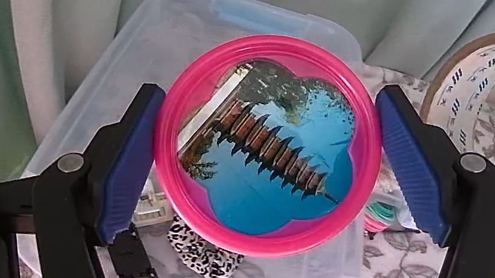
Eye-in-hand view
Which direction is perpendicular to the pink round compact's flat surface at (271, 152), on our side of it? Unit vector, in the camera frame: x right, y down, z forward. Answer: x=0.00, y=-0.05, z=-1.00
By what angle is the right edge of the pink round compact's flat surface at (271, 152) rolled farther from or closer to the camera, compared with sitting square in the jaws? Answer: farther from the camera by 3 degrees
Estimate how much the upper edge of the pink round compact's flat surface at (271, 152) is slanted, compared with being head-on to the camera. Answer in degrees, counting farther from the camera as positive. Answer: 1
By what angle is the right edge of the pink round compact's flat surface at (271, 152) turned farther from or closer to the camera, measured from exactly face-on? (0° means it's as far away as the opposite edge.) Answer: farther from the camera by 3 degrees
